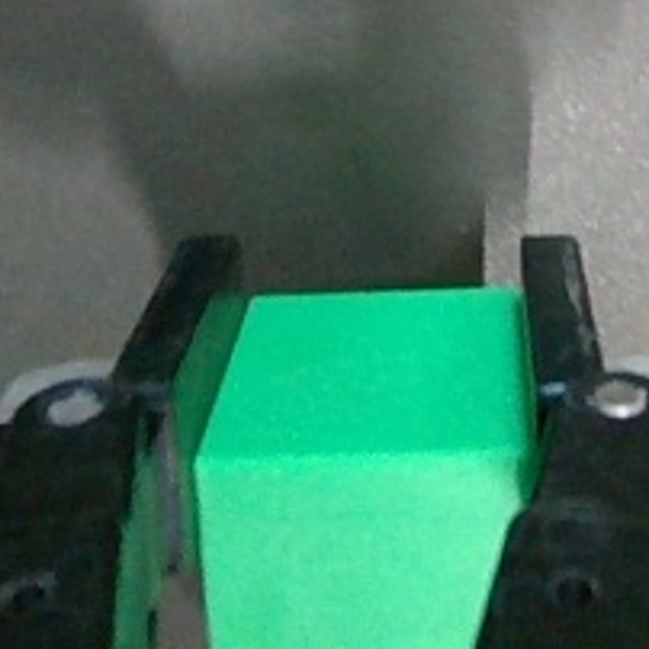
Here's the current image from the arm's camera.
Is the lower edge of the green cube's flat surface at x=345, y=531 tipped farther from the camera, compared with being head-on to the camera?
Yes.
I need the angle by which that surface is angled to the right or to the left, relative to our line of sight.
Left by 6°.
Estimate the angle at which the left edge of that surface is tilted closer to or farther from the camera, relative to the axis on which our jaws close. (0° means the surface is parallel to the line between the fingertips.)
Farther by 1°.
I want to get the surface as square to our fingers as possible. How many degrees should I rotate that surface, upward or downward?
Turn it up by 6°.
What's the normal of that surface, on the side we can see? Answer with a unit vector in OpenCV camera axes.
(-0.11, 0.50, -0.86)
